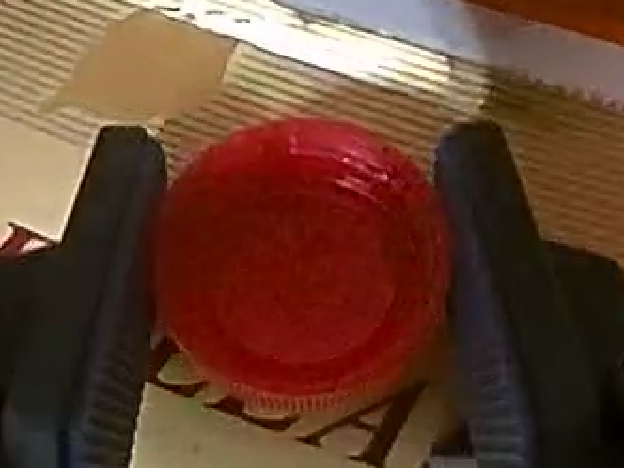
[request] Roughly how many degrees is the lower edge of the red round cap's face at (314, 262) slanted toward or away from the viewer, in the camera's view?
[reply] 0°.
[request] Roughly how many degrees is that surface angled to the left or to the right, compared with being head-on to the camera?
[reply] Left by 8°.
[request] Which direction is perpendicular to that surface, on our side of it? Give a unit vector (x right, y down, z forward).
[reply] [-0.14, -0.02, -0.99]
